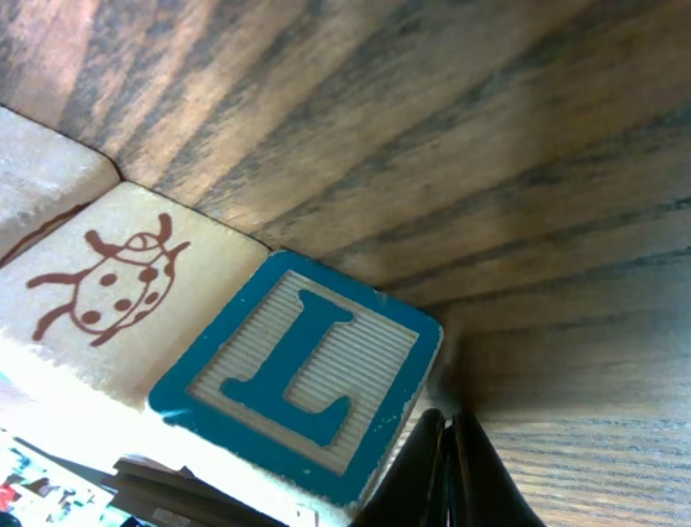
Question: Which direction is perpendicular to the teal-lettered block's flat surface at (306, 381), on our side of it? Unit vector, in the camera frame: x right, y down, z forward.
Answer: x=0.04, y=-0.50, z=-0.86

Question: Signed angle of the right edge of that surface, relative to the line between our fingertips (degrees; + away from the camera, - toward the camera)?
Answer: 13

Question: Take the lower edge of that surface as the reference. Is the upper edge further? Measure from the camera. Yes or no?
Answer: yes

